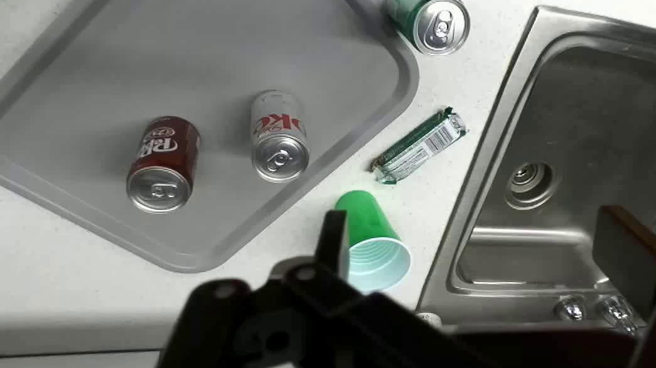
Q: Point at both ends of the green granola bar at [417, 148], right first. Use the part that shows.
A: [459, 116] and [376, 179]
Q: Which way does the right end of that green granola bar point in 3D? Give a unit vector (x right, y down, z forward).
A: [0.76, -0.59, -0.27]
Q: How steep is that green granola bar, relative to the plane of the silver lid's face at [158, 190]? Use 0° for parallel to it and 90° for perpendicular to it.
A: 1 deg
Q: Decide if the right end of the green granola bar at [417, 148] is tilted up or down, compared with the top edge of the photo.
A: up
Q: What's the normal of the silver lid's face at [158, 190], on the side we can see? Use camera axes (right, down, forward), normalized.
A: [0.12, 0.56, -0.82]
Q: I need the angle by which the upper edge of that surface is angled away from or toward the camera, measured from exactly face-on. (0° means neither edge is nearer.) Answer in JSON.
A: {"direction": "toward", "degrees": 35}
